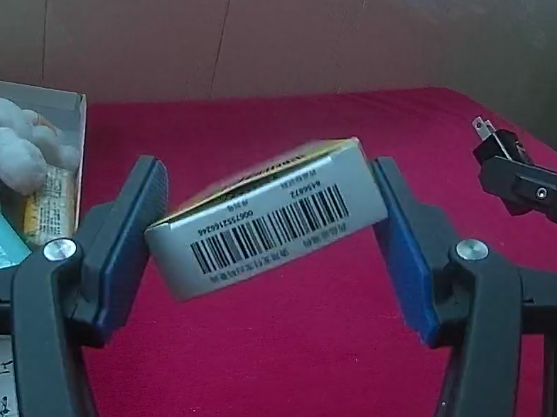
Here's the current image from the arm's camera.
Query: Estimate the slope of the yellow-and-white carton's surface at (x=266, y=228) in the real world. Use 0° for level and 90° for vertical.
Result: 64°
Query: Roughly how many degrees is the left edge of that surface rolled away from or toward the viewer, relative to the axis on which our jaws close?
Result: Toward by 1°
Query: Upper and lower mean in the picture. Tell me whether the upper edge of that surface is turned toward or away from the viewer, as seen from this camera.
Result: Toward
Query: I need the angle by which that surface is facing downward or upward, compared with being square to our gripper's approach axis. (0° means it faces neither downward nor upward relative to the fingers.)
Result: Up by 21°
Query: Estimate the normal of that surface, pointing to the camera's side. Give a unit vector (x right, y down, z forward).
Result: x=0.05, y=0.26, z=-0.97
